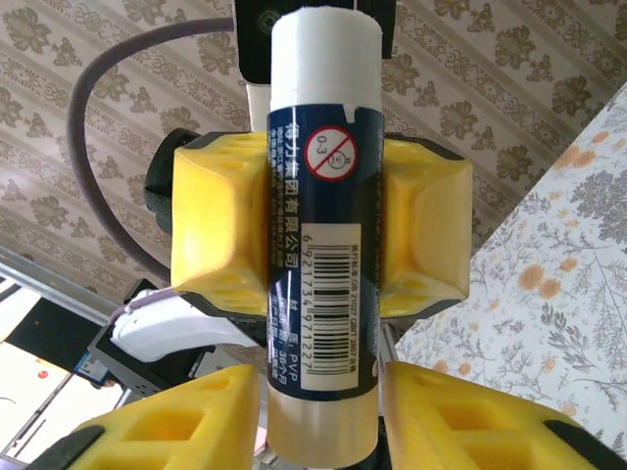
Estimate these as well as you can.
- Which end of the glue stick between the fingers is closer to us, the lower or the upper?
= the upper end
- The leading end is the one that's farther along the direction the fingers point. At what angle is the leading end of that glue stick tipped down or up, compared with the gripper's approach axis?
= 72 degrees up
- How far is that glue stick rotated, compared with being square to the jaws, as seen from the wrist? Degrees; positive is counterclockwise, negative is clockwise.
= -3
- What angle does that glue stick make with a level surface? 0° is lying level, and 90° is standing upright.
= 31 degrees
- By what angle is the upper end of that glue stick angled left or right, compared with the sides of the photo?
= 2 degrees right
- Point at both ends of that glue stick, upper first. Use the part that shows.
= (x=331, y=7) and (x=317, y=467)
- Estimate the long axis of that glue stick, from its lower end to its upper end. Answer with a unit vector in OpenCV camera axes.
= (0.03, -0.99, -0.13)
